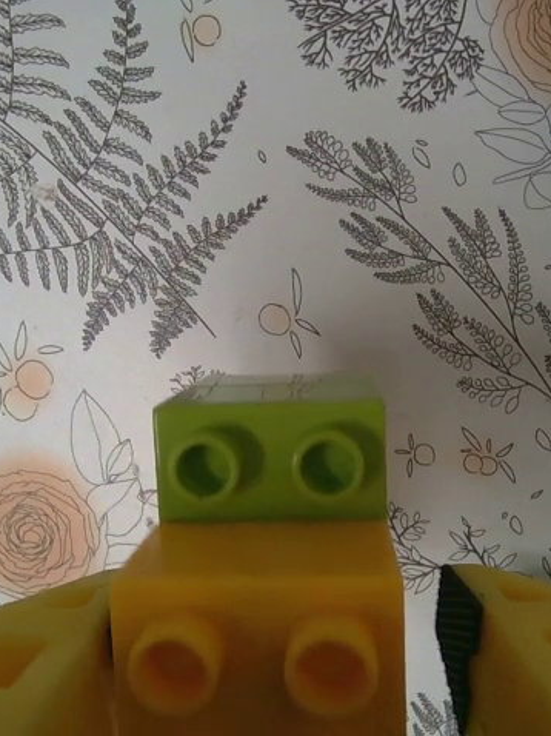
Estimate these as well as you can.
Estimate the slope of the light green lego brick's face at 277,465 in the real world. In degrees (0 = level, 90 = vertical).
7°
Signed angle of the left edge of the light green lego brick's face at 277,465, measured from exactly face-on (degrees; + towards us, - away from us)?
-1
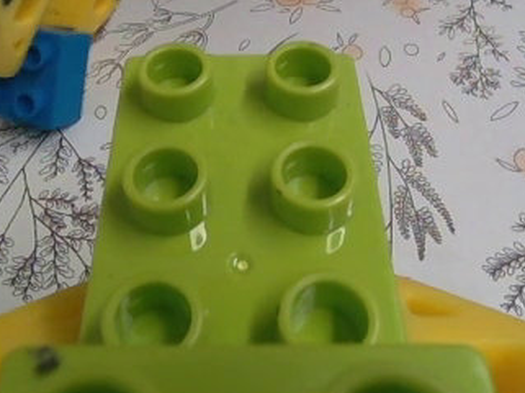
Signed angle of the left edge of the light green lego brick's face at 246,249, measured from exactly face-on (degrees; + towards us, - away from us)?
0
